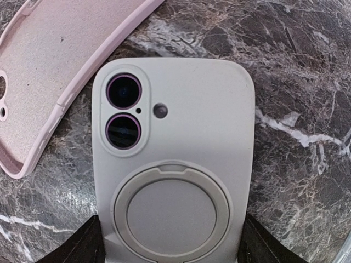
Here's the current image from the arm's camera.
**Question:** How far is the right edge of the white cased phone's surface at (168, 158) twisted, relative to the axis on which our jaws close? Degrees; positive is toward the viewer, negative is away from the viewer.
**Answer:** 0

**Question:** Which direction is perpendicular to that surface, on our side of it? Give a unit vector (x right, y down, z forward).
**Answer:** x=0.02, y=0.03, z=-1.00

